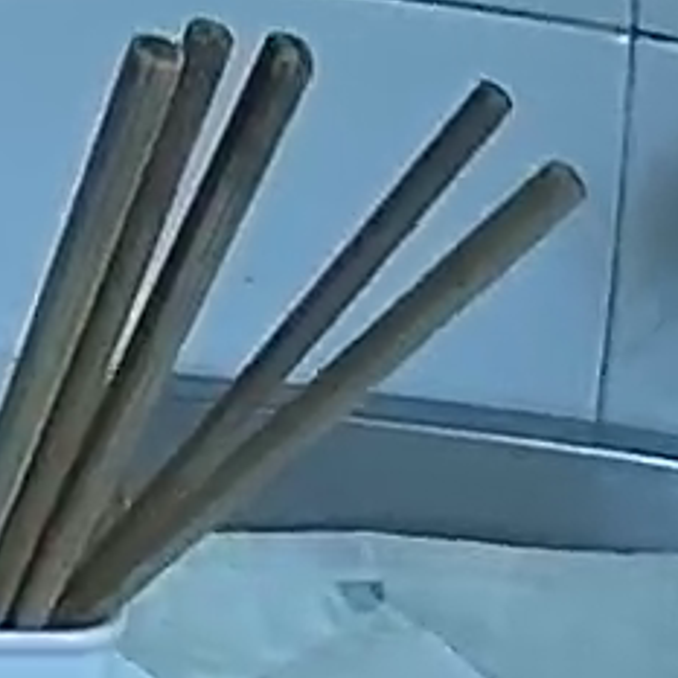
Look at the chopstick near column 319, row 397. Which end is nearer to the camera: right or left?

right

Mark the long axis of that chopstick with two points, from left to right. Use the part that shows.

column 53, row 620 and column 581, row 177

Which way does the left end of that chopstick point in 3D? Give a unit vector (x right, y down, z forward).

(-0.68, 0.58, 0.45)

